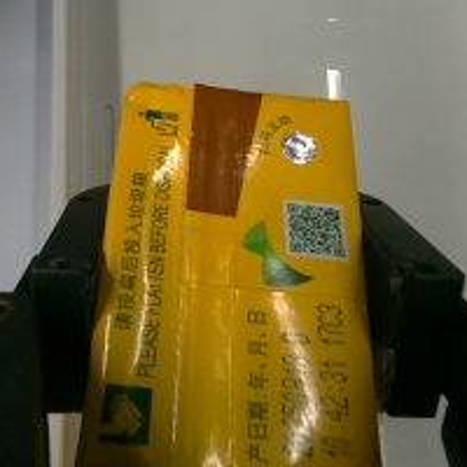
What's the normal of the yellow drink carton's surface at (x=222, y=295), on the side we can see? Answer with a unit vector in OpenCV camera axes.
x=0.12, y=-0.26, z=-0.96
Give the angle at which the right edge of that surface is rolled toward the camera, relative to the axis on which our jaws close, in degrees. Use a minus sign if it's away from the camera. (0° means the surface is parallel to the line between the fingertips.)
0
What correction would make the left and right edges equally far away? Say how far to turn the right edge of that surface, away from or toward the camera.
turn it 6° toward the camera
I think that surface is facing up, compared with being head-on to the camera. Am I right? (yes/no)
yes
